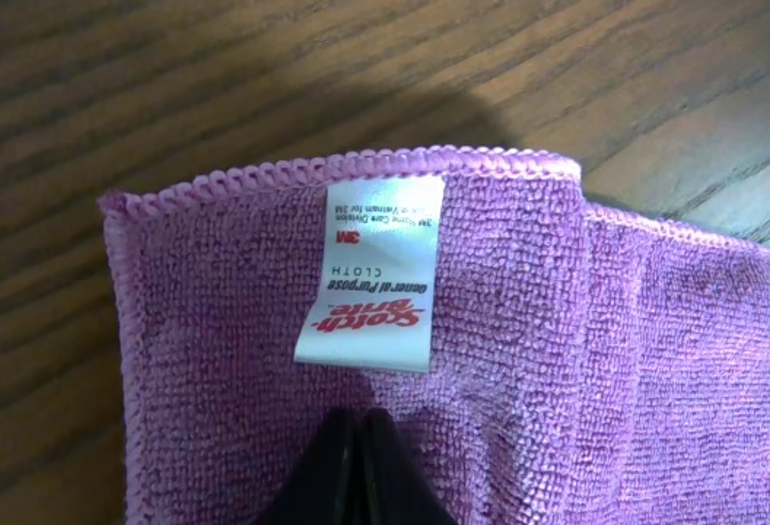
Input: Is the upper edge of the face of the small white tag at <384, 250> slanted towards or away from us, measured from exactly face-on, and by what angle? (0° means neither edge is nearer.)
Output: Towards by 6°
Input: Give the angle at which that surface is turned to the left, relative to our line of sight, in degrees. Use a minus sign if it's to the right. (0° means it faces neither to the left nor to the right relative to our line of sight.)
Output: -14
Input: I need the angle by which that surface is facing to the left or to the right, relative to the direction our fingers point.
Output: Right by 11°
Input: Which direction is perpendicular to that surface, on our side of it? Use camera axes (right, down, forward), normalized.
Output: (0.23, 0.13, -0.96)
